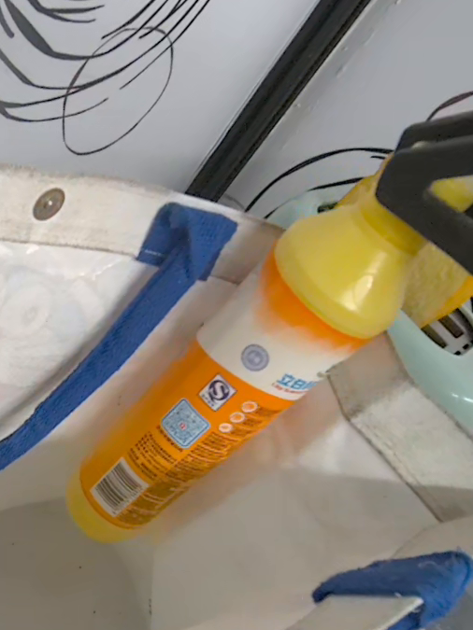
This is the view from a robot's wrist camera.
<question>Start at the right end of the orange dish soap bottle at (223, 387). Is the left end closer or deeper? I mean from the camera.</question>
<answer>Deeper</answer>
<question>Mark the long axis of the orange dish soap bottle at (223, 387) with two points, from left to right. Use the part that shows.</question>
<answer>(79, 526) and (402, 214)</answer>
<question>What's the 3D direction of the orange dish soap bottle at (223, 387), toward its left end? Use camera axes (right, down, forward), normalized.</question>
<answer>x=-0.62, y=0.66, z=0.42</answer>
